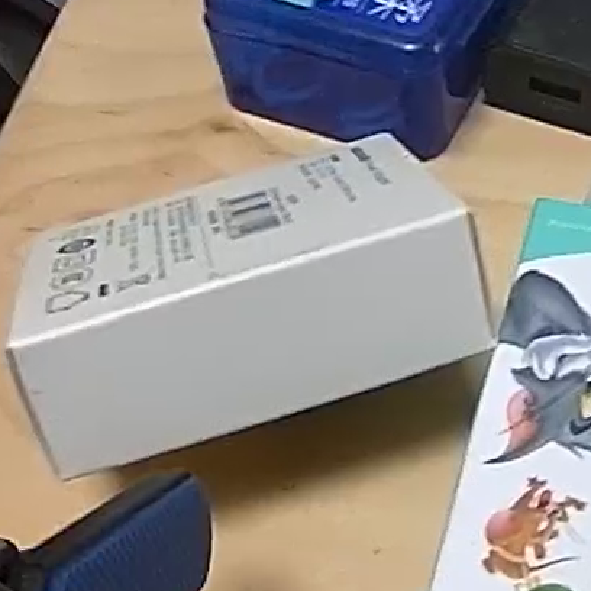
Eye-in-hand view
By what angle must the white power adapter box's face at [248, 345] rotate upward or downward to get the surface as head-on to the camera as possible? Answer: turn it up by 22°
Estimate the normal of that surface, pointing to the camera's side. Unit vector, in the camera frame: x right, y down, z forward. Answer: x=0.10, y=0.33, z=-0.94
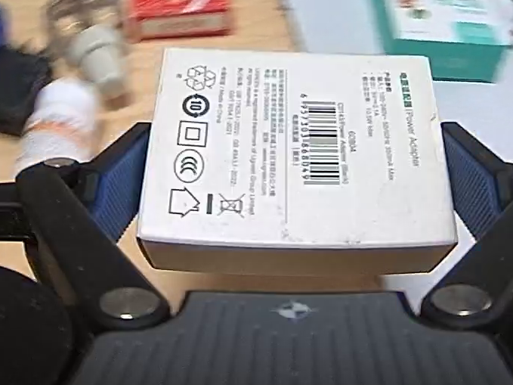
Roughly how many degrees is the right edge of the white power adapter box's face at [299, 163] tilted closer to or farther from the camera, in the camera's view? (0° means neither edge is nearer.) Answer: farther by 4°
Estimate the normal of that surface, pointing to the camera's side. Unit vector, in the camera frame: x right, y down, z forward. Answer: x=-0.01, y=-0.44, z=-0.90
